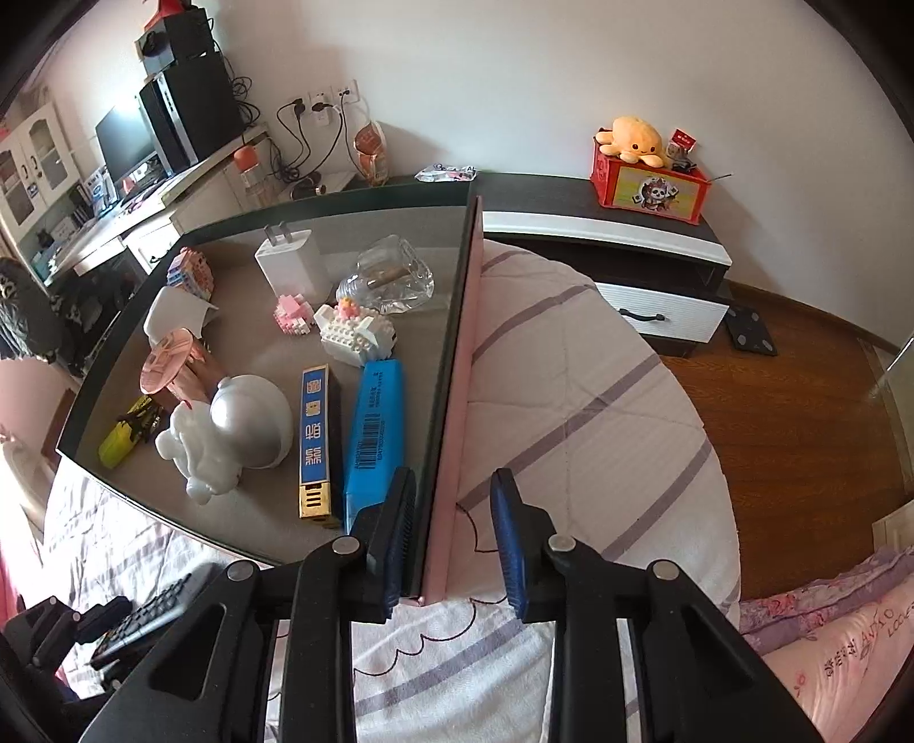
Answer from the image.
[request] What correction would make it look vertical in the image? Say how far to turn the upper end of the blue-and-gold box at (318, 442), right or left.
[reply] turn it 1° right
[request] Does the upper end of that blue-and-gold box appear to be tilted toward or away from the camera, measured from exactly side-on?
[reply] away from the camera
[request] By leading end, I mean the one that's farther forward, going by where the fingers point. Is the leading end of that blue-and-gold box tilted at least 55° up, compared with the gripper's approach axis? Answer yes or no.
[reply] no
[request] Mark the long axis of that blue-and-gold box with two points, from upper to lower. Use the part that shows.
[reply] (319, 364) and (321, 521)
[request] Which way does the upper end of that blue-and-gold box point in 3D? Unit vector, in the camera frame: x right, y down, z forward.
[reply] x=-0.20, y=-0.79, z=0.58
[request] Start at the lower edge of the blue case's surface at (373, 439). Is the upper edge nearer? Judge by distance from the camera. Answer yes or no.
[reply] no
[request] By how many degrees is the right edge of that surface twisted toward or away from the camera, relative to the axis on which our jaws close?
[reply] 5° toward the camera
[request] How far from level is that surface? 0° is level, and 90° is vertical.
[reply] 5°
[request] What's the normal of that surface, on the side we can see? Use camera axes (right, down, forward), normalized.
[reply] x=-0.07, y=-0.64, z=-0.77
